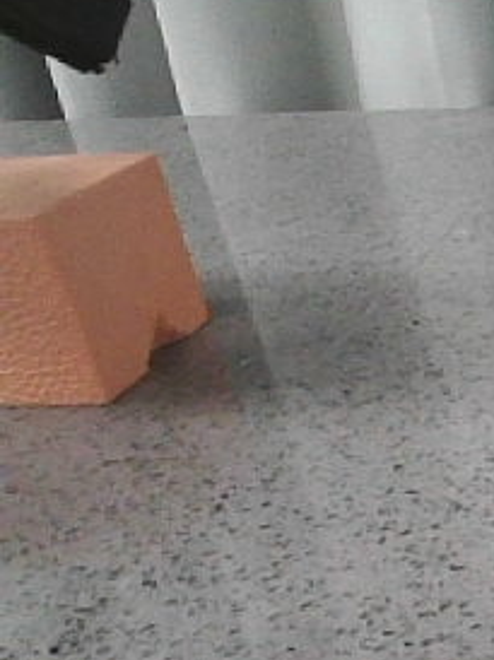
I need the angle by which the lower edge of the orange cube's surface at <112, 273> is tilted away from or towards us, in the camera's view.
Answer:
4° towards.
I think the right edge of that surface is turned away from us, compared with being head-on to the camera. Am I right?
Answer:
Yes.
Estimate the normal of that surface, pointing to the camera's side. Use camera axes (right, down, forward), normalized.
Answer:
x=0.86, y=-0.03, z=-0.50
